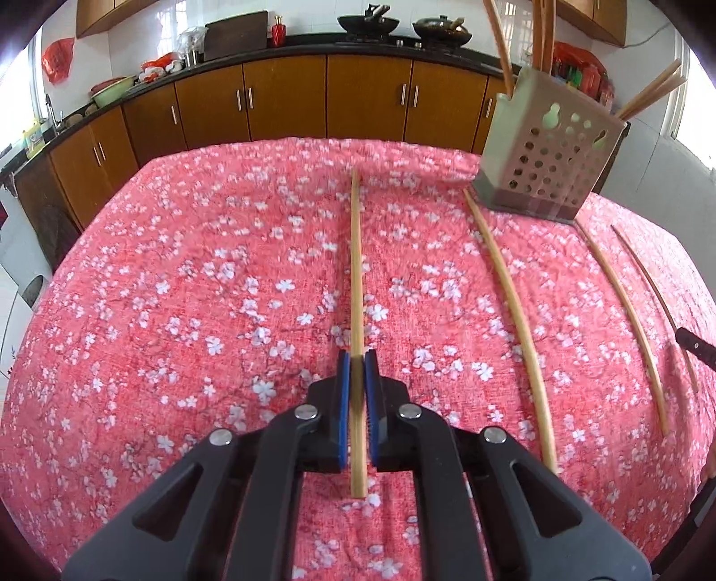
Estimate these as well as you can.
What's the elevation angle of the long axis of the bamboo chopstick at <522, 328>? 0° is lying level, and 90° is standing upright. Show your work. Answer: Ends: upper <465, 189>; lower <550, 475>
Axis, lower to upper (right, down, forward): [0.03, -0.78, 0.63]
Up: [0.05, -0.62, -0.78]
Result: 0°
